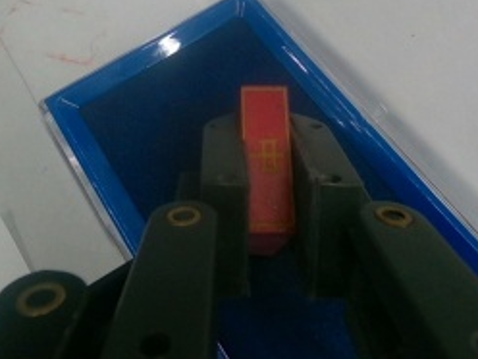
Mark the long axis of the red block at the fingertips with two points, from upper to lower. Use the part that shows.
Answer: column 262, row 86 and column 275, row 253
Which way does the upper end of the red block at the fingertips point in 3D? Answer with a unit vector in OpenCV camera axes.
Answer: [-0.04, -0.96, 0.29]
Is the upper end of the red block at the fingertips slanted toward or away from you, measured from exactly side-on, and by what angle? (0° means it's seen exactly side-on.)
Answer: Away by 19°.
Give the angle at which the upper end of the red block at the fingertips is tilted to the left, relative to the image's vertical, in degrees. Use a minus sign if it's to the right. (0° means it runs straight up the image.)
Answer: 4
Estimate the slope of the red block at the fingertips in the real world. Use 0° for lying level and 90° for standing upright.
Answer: 0°.
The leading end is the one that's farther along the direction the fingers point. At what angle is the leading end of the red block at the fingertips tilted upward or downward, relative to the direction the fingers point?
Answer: Up by 48°.
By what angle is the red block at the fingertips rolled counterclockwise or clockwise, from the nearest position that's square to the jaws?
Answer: CCW by 2°.
